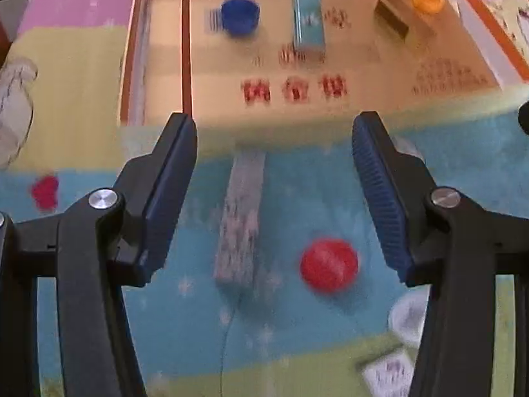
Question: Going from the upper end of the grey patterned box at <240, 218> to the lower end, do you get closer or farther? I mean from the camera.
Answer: closer

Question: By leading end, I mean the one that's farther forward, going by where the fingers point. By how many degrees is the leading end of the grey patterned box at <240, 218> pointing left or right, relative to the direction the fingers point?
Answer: right by 4 degrees

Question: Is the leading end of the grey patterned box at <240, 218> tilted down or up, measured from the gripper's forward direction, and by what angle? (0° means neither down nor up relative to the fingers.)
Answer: up by 24 degrees

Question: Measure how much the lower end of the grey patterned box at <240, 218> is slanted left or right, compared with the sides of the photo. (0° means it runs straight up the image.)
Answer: left by 7 degrees

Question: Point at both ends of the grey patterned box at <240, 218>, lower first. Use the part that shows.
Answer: <232, 288> and <249, 148>

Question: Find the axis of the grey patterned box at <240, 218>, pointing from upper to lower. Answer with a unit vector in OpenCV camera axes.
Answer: [-0.08, 0.91, -0.41]

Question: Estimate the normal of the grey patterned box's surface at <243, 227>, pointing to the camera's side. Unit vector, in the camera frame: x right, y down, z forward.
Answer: [0.09, -0.41, -0.91]

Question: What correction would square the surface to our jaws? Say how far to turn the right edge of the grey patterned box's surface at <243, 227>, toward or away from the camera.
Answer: turn it toward the camera by 6 degrees

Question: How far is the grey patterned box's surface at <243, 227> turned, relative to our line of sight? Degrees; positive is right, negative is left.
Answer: 3

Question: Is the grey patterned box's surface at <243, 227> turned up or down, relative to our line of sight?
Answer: up

